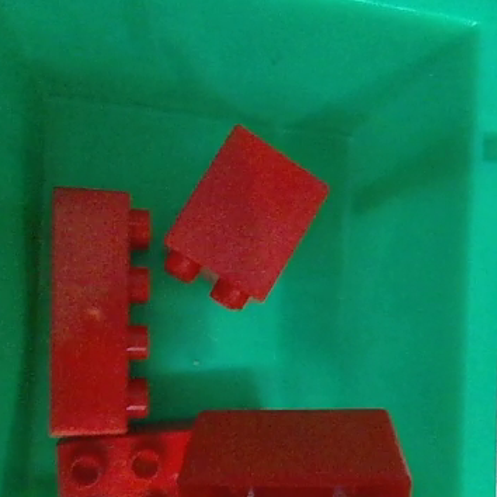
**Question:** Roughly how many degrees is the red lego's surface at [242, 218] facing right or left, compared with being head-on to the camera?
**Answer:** 9° right

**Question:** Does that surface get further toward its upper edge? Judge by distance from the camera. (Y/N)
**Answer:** Y

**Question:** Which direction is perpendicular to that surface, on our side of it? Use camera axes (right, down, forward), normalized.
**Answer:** x=0.16, y=-0.11, z=-0.98

